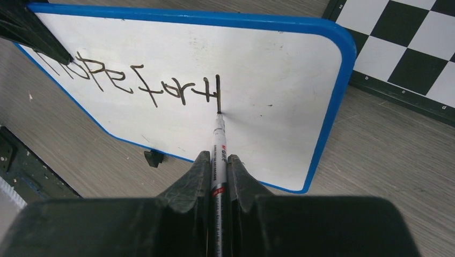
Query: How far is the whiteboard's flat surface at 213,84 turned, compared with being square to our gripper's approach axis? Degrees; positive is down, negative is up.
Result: 7
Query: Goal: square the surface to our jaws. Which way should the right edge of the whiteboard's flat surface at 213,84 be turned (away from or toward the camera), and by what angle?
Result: Turn it away from the camera by 20°
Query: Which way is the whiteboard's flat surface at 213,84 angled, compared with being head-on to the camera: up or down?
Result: Down
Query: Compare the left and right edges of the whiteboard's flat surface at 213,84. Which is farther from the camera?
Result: The left edge
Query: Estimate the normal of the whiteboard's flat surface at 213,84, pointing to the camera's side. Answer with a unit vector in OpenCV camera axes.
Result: [-0.34, 0.78, -0.52]
